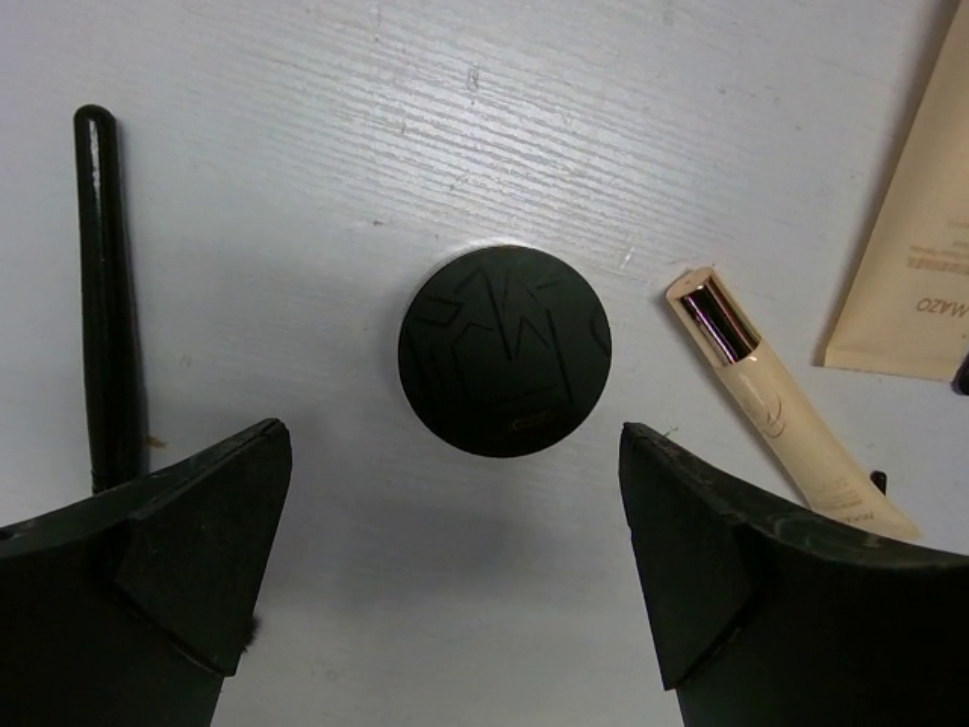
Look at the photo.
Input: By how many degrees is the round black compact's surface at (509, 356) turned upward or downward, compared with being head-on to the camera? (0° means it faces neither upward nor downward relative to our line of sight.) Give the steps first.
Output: Normal (right, down, forward): [0.12, 0.20, -0.97]
Result: down by 11°
